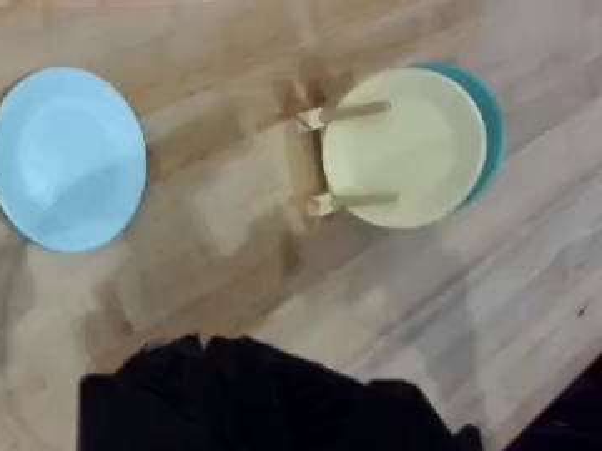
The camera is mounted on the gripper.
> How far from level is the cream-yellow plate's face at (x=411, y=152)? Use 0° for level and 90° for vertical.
80°
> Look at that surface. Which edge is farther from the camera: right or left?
the left edge
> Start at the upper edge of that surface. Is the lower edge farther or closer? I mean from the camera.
farther
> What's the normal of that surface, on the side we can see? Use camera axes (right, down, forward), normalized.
(-0.51, 0.21, -0.83)
